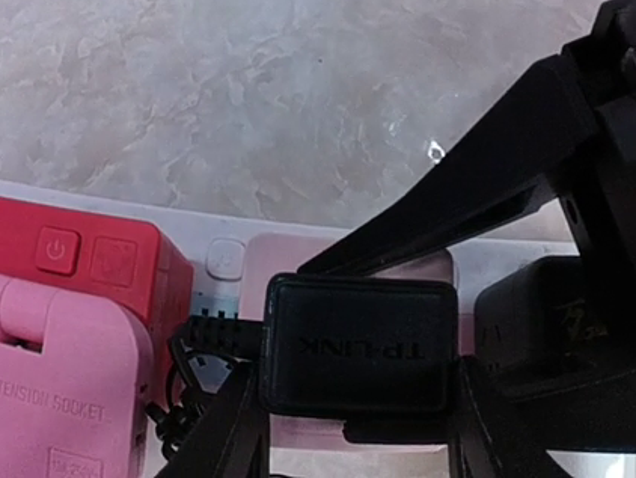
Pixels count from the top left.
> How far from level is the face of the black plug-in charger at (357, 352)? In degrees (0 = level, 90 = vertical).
8°
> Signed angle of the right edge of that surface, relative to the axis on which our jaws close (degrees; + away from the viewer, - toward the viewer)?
2
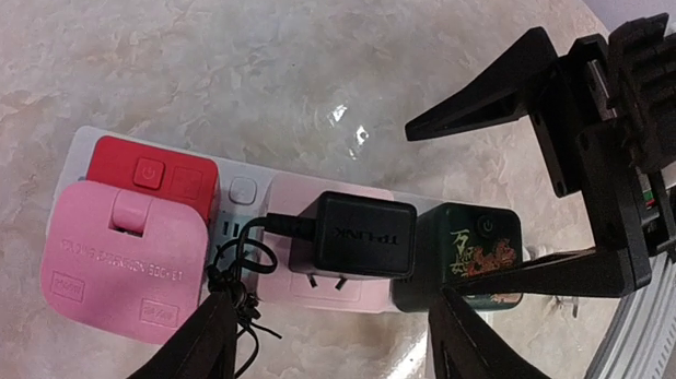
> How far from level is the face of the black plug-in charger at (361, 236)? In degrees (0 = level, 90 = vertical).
2°
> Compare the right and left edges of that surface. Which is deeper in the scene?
right
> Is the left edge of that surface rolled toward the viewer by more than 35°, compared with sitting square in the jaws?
no
